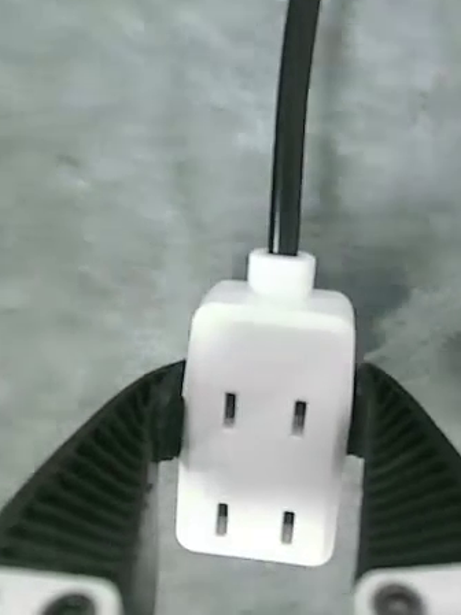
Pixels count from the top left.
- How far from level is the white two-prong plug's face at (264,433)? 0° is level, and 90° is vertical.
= 9°
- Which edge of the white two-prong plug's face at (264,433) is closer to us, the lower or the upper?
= the upper edge
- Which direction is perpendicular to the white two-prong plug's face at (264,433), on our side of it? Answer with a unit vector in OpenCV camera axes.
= x=-0.14, y=0.16, z=-0.98
